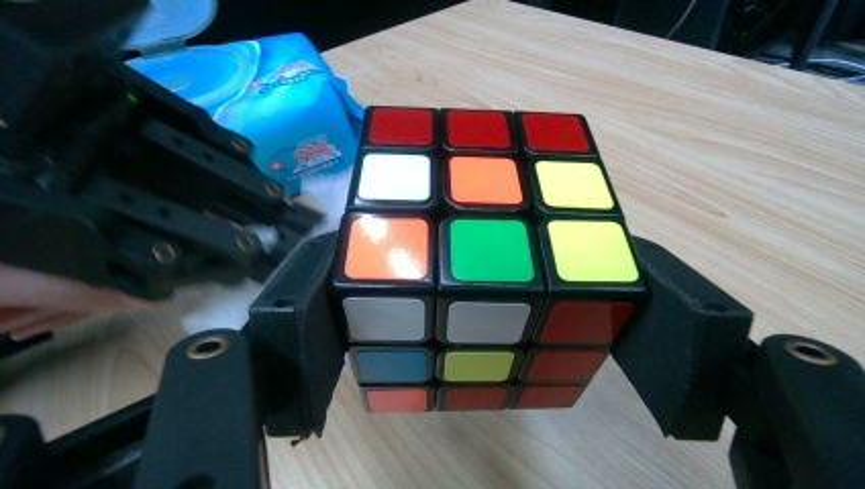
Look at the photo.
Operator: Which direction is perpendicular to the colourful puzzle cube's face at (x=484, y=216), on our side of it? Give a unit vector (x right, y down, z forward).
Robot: x=0.05, y=-0.60, z=-0.80
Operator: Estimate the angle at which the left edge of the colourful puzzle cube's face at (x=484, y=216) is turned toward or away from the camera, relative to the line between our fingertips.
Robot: toward the camera by 3°
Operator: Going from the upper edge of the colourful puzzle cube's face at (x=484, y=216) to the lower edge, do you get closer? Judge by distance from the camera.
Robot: yes
